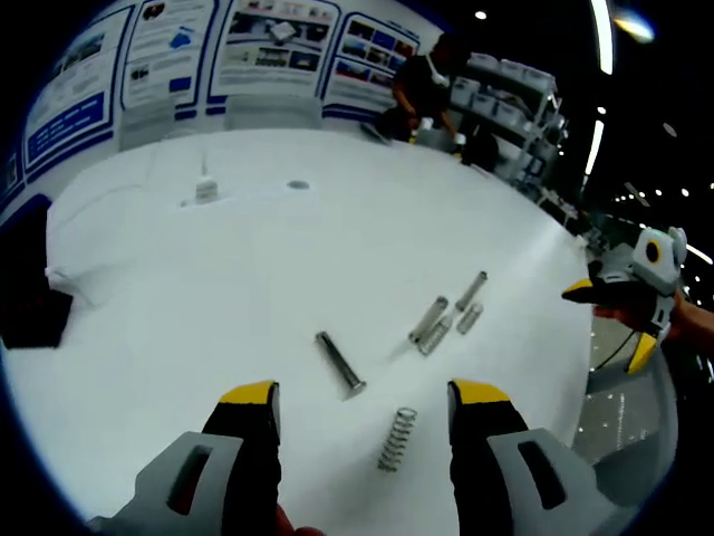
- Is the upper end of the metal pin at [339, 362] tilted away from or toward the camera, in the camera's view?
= away
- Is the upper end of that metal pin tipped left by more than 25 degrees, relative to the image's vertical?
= yes
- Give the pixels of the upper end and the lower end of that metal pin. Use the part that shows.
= [319, 332] and [360, 391]
